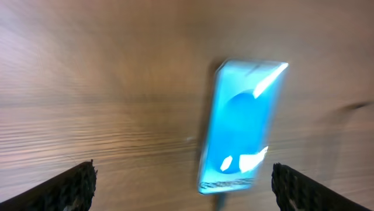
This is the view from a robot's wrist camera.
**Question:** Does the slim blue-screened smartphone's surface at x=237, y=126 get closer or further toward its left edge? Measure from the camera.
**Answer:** closer

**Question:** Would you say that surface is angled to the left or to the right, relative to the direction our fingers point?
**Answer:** right

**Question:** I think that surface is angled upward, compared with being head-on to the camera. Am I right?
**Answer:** no

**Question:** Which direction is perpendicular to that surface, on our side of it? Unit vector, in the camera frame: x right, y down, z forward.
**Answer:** x=0.29, y=0.32, z=-0.90

